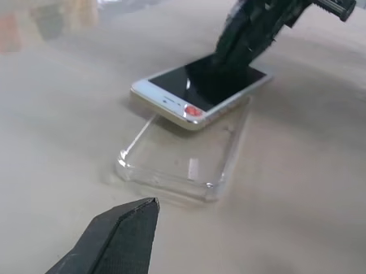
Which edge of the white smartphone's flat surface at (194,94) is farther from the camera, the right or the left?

The right edge

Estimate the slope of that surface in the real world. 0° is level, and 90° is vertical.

2°

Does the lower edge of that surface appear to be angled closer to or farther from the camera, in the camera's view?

Closer to the camera

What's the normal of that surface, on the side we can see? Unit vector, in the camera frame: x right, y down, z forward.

[0.13, -0.80, -0.59]

